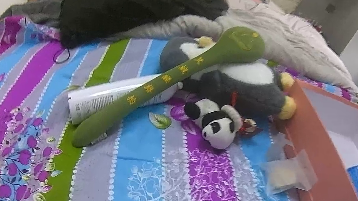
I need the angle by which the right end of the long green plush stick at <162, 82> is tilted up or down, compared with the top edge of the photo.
up by 30°
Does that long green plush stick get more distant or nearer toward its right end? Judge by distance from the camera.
more distant
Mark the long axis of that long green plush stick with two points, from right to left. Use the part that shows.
<260, 36> and <72, 144>
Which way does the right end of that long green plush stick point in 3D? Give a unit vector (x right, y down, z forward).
(0.80, -0.49, 0.35)
